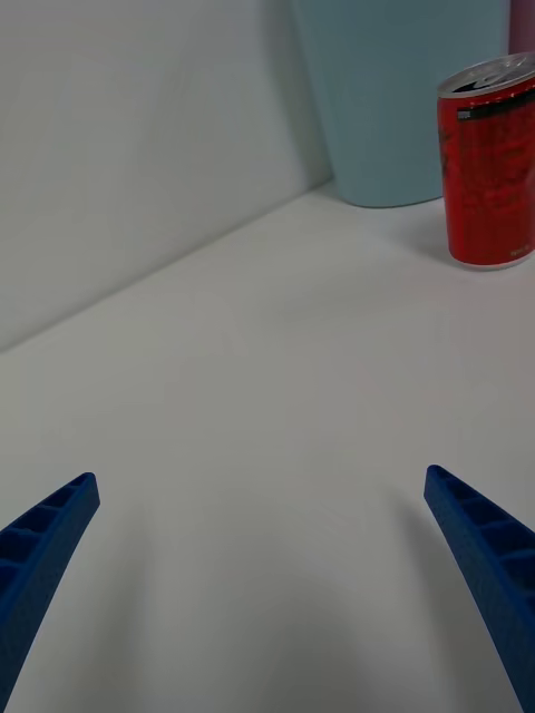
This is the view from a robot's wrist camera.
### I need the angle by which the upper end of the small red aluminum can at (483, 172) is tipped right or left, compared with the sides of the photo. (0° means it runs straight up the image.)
4 deg left

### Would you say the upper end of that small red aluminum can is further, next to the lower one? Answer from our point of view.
no

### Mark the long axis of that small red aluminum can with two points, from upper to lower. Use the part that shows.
(475, 65) and (491, 267)

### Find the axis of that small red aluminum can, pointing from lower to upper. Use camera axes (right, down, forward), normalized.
[-0.35, -0.74, -0.57]

